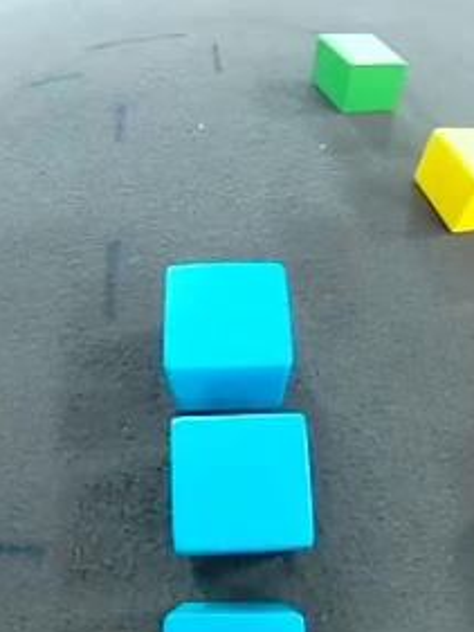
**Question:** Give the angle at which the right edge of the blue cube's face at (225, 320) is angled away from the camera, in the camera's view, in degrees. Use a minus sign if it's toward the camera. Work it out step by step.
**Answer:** Normal (right, down, forward): [0.02, -0.52, -0.85]
Result: 0

